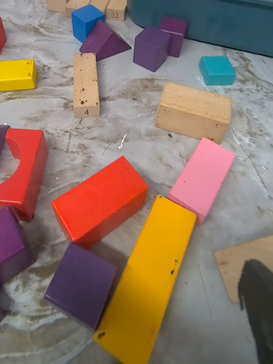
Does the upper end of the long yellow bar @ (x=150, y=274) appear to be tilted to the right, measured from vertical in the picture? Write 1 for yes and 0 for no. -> 1
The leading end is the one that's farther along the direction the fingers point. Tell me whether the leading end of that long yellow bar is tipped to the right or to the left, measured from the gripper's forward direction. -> to the right
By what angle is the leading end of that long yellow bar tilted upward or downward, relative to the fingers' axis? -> 23° upward
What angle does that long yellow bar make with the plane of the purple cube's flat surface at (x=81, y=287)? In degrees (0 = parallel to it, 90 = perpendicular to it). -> 3°
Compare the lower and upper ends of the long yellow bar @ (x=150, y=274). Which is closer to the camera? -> the lower end
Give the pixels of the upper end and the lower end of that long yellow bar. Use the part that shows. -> (x=175, y=203) and (x=120, y=362)
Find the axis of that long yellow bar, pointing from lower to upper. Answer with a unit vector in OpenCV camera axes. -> x=0.40, y=-0.79, z=0.47
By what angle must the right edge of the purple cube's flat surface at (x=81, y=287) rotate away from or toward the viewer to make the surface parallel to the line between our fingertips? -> 0°
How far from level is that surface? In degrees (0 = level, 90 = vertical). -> 4°
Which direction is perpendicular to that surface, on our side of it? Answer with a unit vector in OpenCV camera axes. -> x=0.09, y=-0.42, z=-0.90
